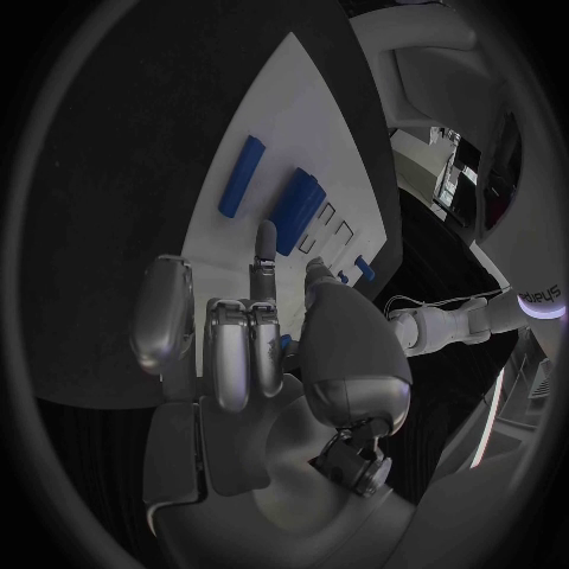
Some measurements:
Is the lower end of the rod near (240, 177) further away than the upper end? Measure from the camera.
Yes
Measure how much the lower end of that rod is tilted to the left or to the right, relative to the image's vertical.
23 deg left
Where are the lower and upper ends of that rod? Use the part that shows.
(225, 215) and (258, 139)
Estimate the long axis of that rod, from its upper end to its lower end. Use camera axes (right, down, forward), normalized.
[-0.54, 0.72, 0.43]
